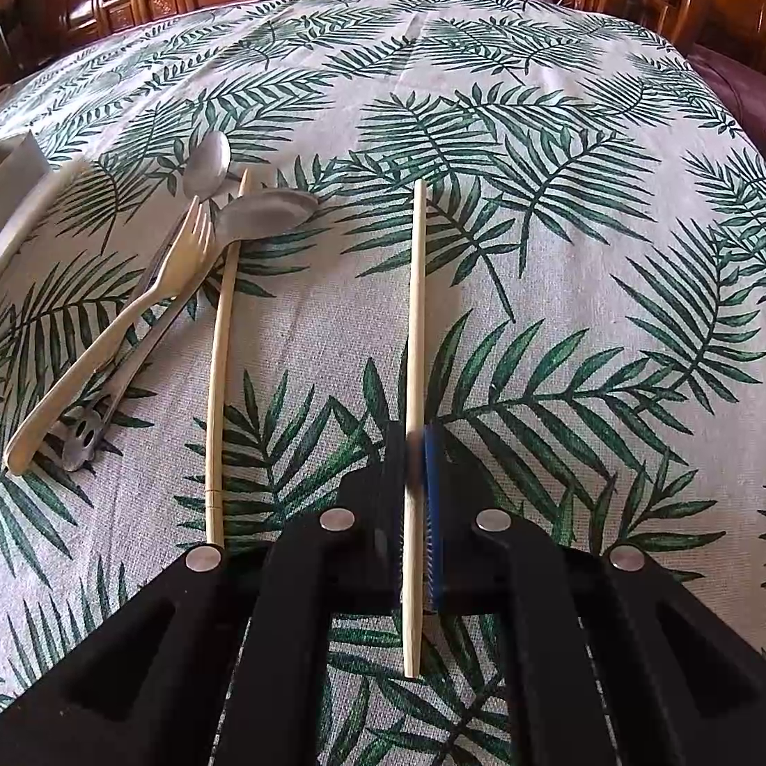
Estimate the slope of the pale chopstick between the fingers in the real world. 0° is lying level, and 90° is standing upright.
2 degrees
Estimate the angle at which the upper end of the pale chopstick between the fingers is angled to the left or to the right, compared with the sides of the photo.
1 degree to the right
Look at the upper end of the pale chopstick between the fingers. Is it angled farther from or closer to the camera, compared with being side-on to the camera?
farther from the camera
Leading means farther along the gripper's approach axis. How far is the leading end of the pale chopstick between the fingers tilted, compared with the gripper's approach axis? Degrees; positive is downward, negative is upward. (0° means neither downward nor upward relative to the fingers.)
-45
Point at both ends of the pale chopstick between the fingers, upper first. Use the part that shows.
(419, 179) and (411, 677)
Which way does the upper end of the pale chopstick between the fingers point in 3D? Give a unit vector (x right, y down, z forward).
x=0.05, y=-0.92, z=0.40
